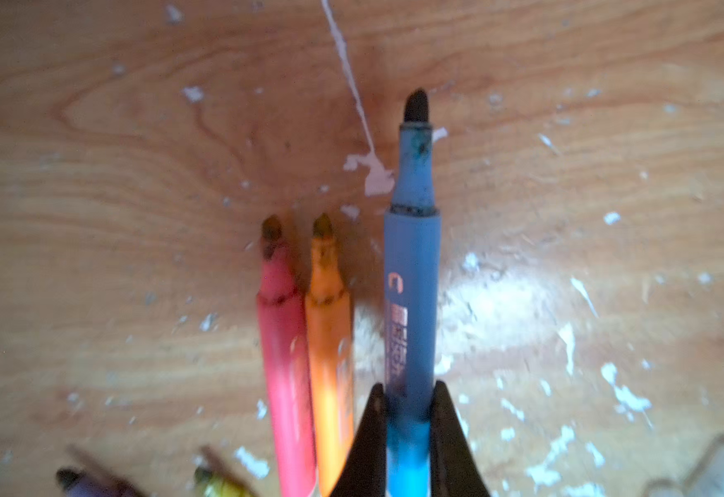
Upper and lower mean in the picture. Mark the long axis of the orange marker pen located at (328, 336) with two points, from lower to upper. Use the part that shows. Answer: (337, 493) and (321, 213)
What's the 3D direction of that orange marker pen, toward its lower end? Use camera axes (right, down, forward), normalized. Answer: x=0.02, y=0.95, z=0.32
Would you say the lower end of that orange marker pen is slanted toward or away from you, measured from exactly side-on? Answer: away
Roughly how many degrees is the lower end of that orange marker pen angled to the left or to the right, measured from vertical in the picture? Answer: right by 3 degrees
